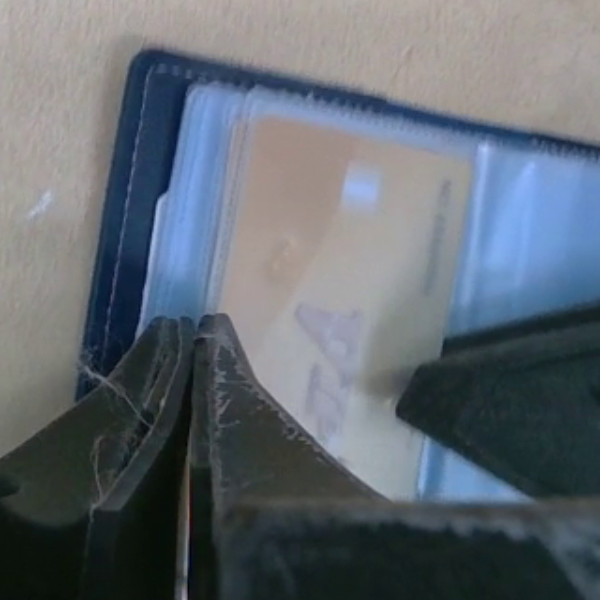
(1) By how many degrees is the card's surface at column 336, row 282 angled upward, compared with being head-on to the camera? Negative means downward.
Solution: -7
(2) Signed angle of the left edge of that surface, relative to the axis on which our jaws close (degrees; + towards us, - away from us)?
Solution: 22
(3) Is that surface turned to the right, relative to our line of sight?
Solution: Yes
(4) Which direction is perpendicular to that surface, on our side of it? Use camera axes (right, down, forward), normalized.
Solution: x=0.45, y=0.13, z=-0.88
